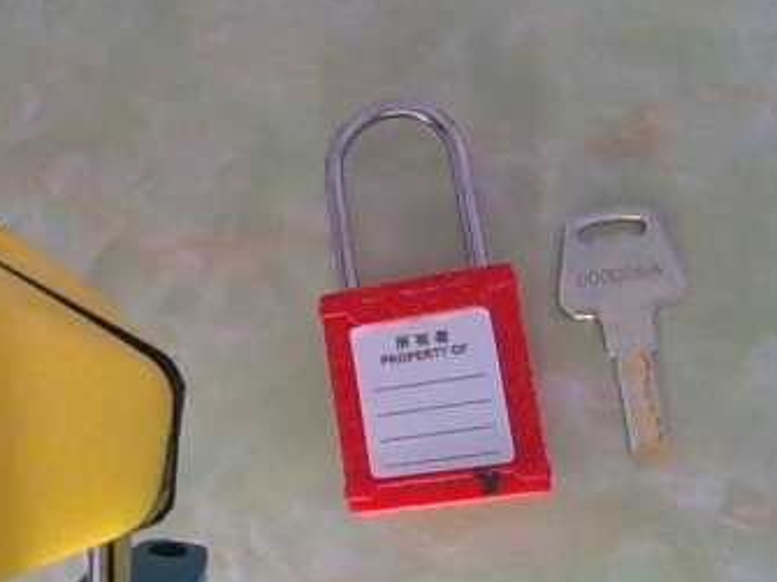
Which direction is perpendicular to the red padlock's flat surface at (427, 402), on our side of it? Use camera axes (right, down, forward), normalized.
x=-0.08, y=-0.18, z=-0.98
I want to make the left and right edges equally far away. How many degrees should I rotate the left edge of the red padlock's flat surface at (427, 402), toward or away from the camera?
Turn it 2 deg toward the camera
